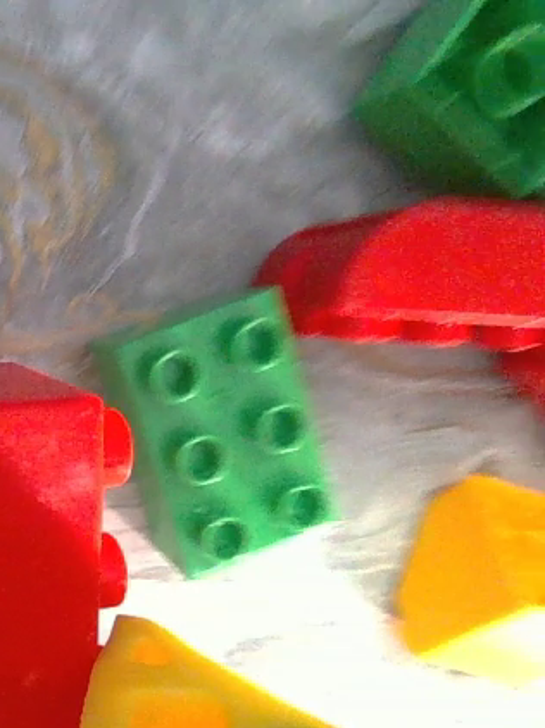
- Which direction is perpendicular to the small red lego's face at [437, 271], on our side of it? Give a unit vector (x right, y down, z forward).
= [0.48, 0.09, -0.88]
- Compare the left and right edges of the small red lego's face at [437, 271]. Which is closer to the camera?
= the left edge
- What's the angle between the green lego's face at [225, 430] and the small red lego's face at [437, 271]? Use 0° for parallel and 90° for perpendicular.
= 2°
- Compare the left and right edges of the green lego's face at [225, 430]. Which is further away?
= the right edge
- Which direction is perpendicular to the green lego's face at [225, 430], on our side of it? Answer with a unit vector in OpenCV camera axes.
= [0.46, 0.07, -0.88]
